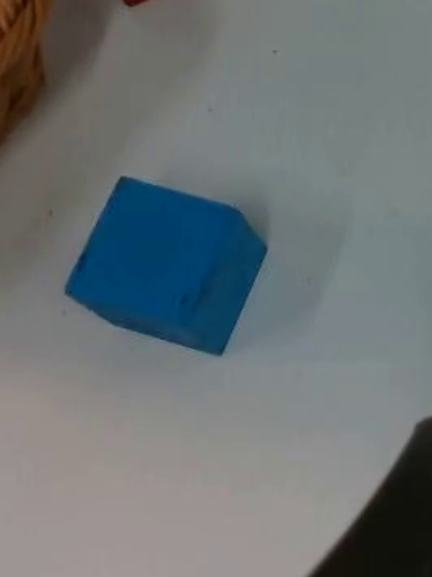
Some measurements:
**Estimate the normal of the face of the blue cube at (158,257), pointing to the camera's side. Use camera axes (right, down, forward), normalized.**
x=-0.29, y=-0.30, z=-0.91

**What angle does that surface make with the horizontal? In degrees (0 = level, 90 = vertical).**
1°.

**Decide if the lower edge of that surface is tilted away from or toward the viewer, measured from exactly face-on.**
Toward.

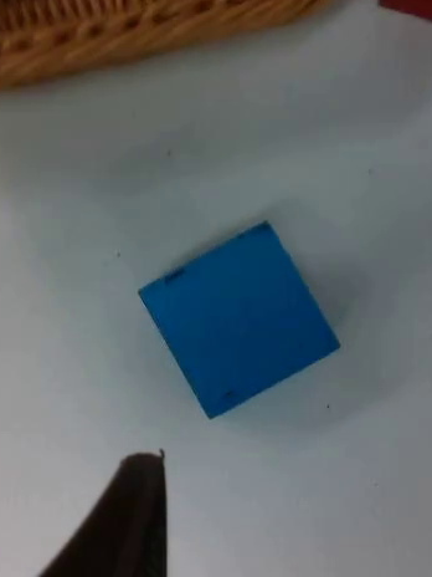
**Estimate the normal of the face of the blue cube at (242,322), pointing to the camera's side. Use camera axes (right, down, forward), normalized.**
x=0.04, y=-0.14, z=-0.99

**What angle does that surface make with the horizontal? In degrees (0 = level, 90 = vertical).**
1°.

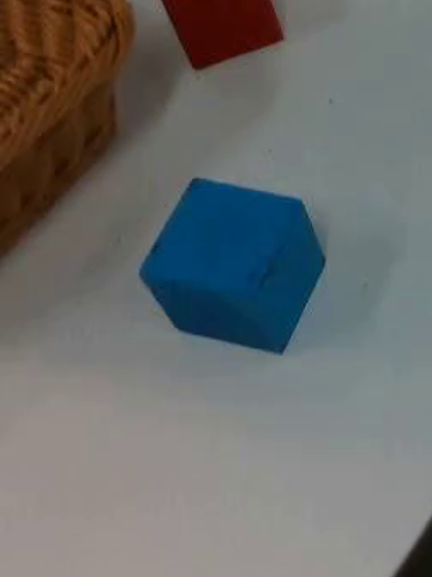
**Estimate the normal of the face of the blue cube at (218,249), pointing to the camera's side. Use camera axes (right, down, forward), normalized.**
x=-0.29, y=-0.52, z=-0.80

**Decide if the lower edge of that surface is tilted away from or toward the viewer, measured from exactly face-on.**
Toward.

